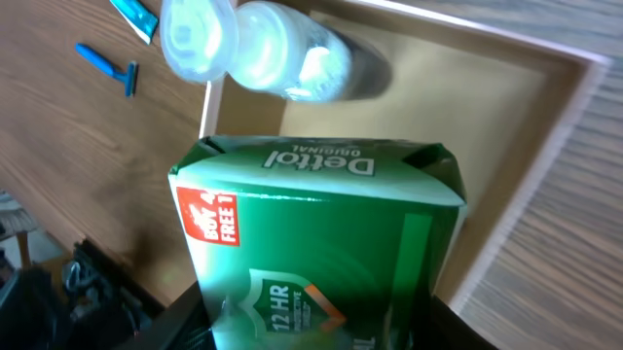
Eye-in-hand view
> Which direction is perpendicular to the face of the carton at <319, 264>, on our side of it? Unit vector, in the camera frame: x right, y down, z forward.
(-0.11, 0.49, -0.86)
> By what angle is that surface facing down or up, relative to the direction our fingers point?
Down by 5 degrees
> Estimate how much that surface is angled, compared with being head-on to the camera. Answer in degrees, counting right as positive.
-7
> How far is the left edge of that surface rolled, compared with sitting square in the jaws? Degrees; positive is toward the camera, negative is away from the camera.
-6
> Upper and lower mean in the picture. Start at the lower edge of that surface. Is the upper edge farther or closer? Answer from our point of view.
Closer
